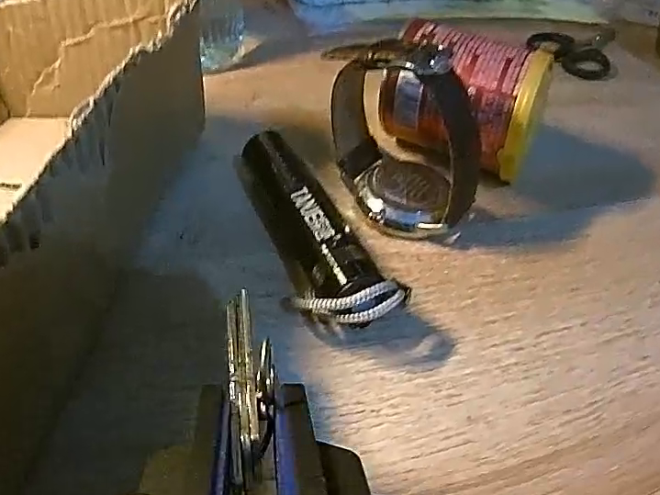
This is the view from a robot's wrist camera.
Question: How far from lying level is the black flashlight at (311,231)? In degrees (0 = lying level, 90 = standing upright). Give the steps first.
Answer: Ends: upper (254,135); lower (366,328)
Axis, lower to upper (right, down, forward): x=-0.38, y=-0.63, z=0.68
Up: x=0.06, y=-0.71, z=-0.70
Result: 3 degrees

